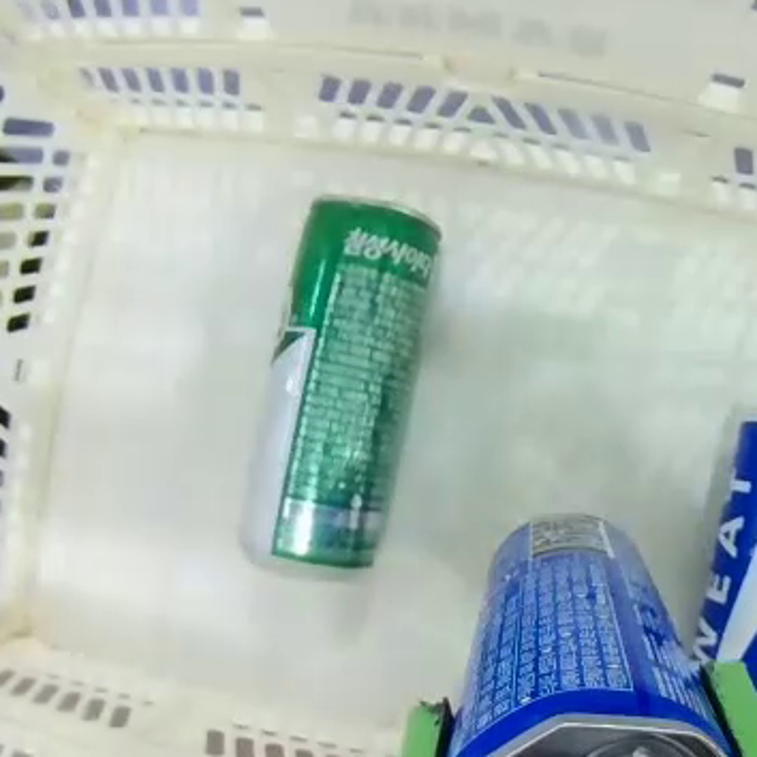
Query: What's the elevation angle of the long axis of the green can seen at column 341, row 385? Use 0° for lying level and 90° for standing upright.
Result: 2 degrees
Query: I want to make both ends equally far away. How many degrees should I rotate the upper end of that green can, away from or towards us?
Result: Turn it 3 degrees towards us
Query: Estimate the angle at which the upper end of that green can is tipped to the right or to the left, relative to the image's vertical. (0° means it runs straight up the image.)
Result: 11 degrees to the right
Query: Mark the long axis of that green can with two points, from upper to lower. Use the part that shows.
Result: column 381, row 203 and column 309, row 569
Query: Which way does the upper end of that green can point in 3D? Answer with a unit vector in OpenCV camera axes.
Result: (0.19, -0.98, 0.06)
